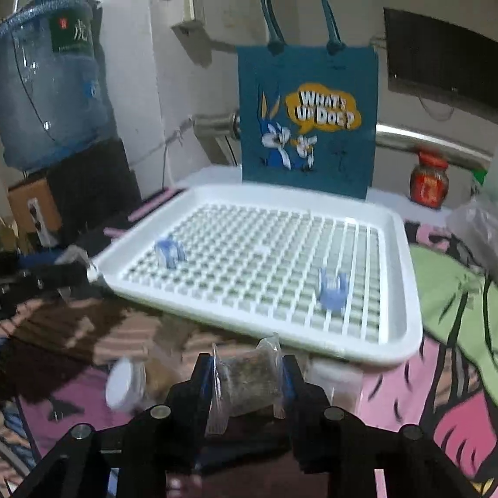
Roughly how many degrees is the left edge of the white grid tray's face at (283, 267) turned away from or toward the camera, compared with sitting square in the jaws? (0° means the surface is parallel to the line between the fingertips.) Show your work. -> Normal (right, down, forward): [-0.05, -0.84, -0.54]
Line between the fingertips: [1.00, 0.00, 0.02]
Result: 4 degrees away from the camera
